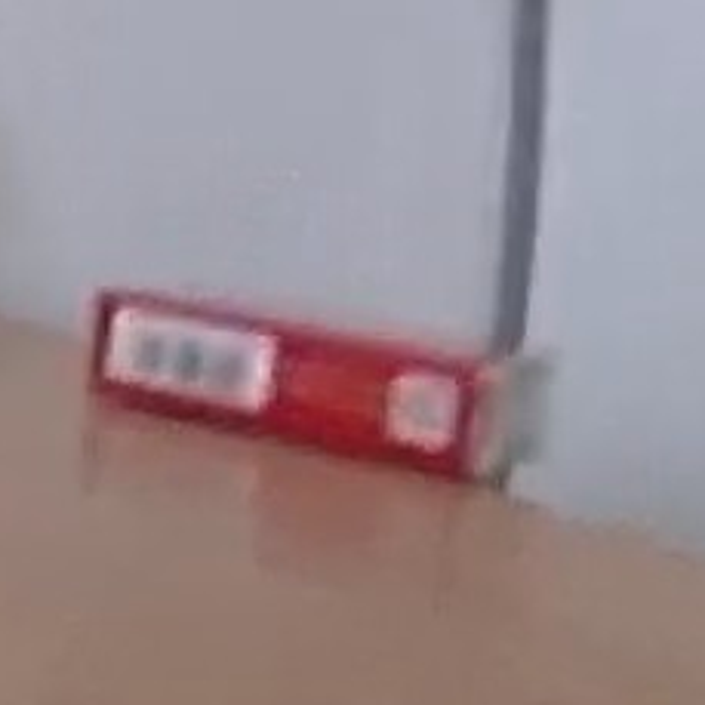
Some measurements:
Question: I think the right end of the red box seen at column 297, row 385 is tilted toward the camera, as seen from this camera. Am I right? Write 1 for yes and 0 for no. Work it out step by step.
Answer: Ends: right column 509, row 435; left column 84, row 338
Axis, left to right (right, down, forward): (0.93, 0.17, -0.33)
Result: 1

